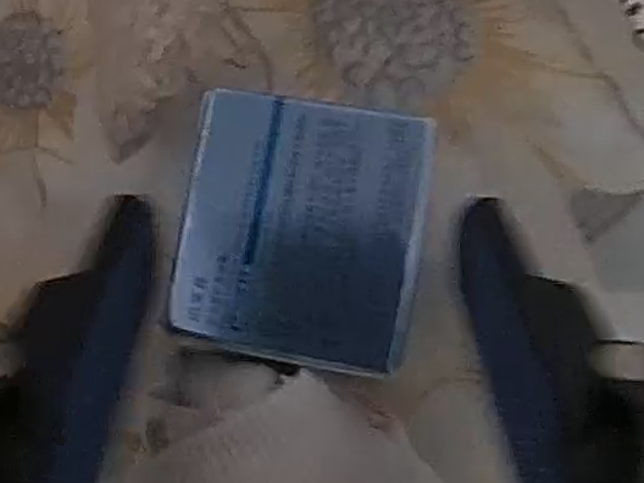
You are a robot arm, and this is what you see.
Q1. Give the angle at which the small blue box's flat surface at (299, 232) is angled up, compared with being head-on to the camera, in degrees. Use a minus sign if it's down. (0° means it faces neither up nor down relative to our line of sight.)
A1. 5

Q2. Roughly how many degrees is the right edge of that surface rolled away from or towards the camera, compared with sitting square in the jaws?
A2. 5° towards the camera

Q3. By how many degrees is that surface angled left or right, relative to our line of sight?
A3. 4° left

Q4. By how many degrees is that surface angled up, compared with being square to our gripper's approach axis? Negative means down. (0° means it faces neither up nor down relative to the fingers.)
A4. 35

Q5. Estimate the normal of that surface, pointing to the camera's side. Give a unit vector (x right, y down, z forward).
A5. x=-0.05, y=-0.08, z=-1.00

